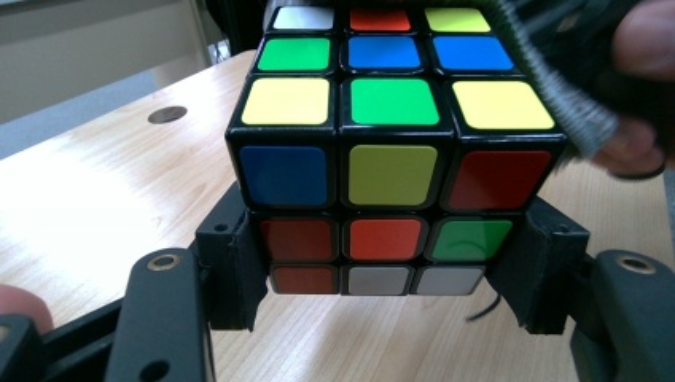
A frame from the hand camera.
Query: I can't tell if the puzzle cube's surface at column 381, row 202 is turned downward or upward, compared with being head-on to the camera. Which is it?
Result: down
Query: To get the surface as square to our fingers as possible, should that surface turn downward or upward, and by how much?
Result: turn it 25 degrees up
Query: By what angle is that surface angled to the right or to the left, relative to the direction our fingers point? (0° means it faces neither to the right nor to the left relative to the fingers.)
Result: 1 degree left
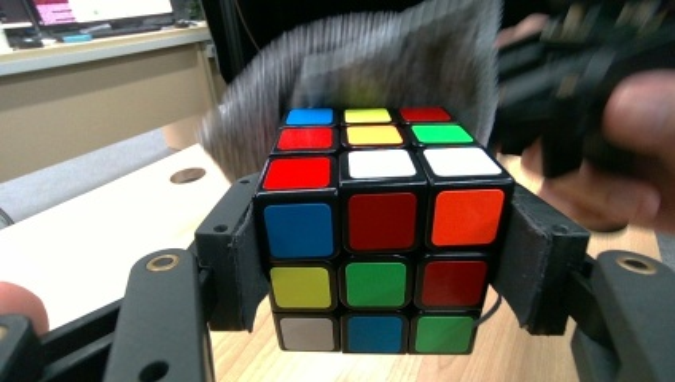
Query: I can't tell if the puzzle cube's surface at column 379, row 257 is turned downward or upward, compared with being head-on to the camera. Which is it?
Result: down
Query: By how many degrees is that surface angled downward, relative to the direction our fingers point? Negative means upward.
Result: 6
